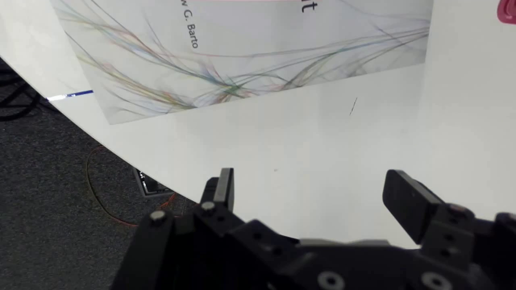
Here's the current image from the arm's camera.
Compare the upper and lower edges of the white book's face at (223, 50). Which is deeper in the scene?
Lower
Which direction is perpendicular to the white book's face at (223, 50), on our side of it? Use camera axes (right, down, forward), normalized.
(0.13, 0.49, -0.86)
